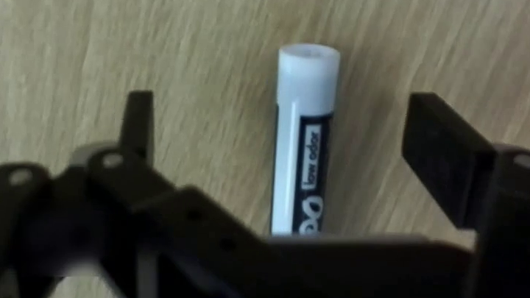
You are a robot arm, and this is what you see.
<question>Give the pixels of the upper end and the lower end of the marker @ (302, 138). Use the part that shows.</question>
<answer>(308, 43) and (295, 237)</answer>
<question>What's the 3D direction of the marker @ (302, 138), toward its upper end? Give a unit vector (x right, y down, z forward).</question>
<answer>x=0.05, y=-0.91, z=-0.41</answer>
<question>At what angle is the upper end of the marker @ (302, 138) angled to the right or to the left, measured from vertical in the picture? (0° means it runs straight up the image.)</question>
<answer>4° right</answer>
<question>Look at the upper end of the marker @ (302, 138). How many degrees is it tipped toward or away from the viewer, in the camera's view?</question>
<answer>24° toward</answer>
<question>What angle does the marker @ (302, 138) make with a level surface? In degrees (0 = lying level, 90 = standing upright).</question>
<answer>1°</answer>
